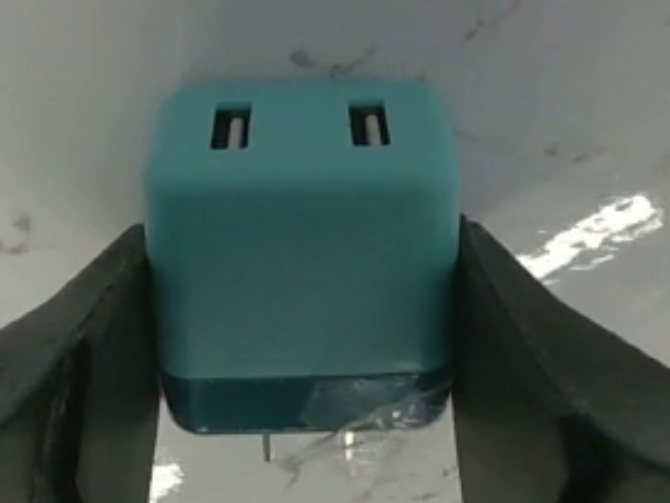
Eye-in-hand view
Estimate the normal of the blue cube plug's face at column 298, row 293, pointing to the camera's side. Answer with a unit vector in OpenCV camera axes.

[0.06, 0.48, -0.88]

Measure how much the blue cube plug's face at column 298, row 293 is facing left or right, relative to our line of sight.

right by 2 degrees

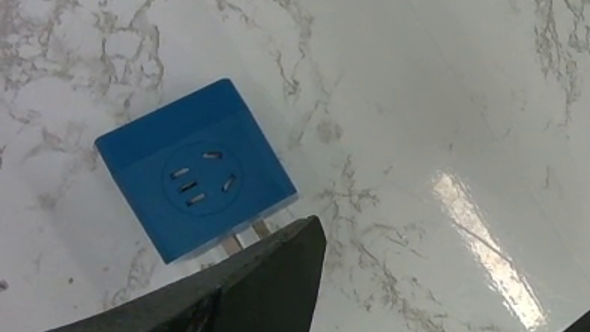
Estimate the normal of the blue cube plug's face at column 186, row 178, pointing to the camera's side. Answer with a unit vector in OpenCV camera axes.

[-0.03, -0.11, -0.99]

